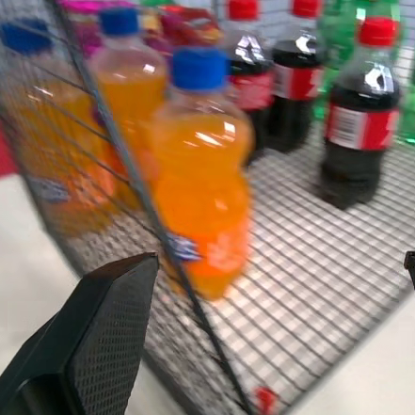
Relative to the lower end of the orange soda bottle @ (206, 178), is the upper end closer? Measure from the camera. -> Yes
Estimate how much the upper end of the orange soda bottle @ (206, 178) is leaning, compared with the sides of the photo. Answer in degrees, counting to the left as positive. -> 6
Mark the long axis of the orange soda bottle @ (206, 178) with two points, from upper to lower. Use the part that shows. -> (192, 47) and (220, 298)
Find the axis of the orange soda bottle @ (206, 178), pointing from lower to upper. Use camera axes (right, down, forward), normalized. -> x=-0.10, y=-0.88, z=-0.47
